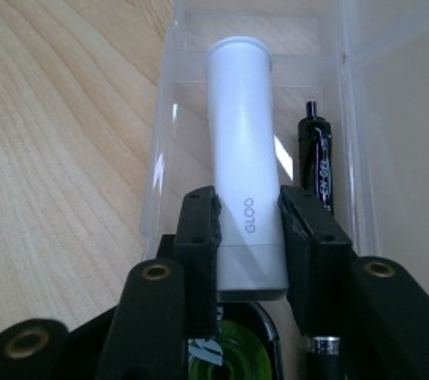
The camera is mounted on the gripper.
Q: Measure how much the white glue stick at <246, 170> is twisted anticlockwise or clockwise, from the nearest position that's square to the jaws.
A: Anticlockwise by 4°.
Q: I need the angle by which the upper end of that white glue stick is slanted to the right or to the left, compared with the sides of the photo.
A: To the left by 4°.
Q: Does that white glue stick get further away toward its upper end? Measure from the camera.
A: Yep.
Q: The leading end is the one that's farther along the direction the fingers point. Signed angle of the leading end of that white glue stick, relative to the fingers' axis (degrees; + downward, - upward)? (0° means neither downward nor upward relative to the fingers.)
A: -58
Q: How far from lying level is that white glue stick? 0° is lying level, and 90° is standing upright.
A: 5°.
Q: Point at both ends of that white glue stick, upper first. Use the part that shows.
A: <236, 36> and <255, 300>
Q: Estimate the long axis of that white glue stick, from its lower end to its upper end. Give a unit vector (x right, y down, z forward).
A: [-0.04, -0.97, 0.24]
